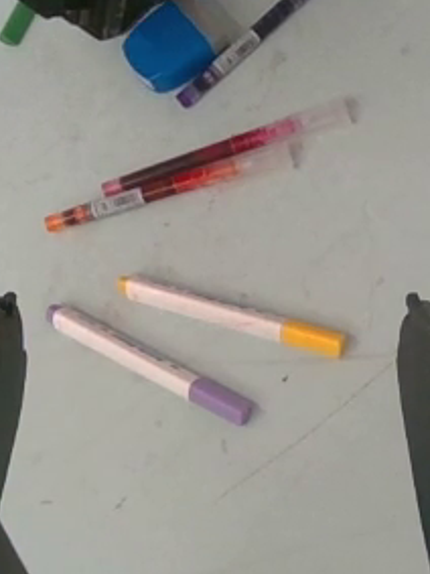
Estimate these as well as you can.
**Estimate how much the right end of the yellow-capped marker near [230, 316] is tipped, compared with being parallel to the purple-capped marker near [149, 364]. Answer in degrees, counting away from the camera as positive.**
0

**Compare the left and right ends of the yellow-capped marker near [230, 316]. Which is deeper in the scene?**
left

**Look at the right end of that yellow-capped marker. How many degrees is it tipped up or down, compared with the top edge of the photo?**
15 degrees down

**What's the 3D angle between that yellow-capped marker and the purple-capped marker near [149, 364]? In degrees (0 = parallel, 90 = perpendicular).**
9 degrees

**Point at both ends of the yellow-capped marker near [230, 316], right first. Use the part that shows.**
[344, 347] and [117, 284]

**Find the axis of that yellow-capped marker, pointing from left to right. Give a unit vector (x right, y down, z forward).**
x=0.91, y=0.24, z=-0.35

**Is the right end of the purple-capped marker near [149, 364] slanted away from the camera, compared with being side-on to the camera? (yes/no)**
no

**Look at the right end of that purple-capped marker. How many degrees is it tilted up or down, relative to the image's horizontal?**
27 degrees down

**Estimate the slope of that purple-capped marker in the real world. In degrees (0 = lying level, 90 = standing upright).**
0 degrees

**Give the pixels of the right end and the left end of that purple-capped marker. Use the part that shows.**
[251, 416] and [48, 312]

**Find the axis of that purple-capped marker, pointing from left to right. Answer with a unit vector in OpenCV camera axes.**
x=0.85, y=0.39, z=-0.36

